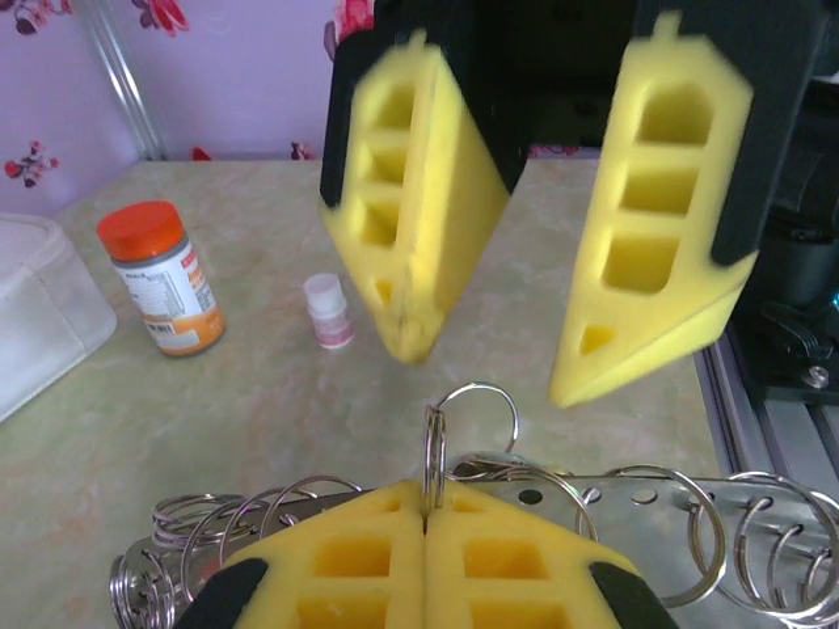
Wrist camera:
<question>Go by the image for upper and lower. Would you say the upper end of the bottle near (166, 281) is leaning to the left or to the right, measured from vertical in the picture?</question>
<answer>To the left</answer>
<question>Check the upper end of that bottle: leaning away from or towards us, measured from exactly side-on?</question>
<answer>Towards us</answer>
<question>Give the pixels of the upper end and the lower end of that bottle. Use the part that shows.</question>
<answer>(128, 206) and (201, 351)</answer>
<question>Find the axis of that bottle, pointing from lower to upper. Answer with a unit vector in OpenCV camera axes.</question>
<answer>(-0.13, -0.79, -0.59)</answer>
